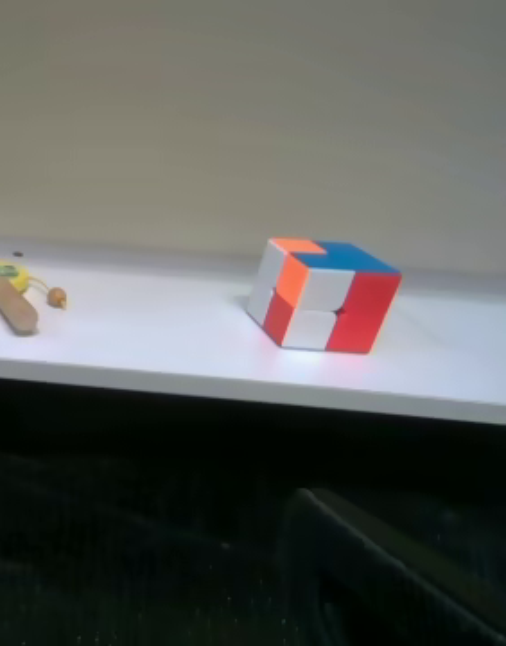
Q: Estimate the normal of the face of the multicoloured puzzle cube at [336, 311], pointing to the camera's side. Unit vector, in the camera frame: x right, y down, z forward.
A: x=0.35, y=0.49, z=-0.80
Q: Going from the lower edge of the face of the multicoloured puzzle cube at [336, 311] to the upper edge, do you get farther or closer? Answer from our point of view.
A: Closer
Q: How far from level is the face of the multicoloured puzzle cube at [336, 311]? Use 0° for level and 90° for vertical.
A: 89 deg
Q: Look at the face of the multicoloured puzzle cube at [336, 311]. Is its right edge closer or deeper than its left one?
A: Deeper
